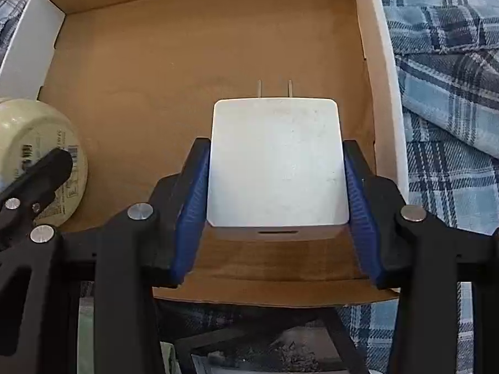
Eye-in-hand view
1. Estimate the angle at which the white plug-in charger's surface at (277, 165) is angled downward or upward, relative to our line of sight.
up by 19°
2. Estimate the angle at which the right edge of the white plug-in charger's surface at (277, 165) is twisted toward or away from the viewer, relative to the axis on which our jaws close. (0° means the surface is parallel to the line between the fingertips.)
0°
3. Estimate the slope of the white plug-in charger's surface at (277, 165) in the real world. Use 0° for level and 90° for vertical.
13°
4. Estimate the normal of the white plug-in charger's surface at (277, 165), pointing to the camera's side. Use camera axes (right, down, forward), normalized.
[-0.06, -0.26, -0.96]
